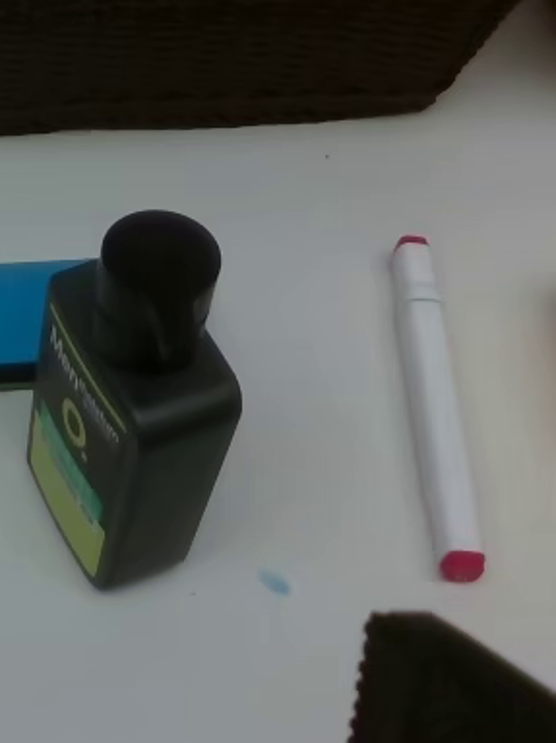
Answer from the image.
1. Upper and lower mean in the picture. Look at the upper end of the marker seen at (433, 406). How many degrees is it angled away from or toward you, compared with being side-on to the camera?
Away by 35°
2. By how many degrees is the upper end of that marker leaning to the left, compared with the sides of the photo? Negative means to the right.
9
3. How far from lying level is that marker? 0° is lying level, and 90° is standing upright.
1°
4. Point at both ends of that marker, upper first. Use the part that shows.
(407, 235) and (461, 581)
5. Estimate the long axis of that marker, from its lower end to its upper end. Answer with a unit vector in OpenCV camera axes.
[-0.05, -0.80, 0.60]
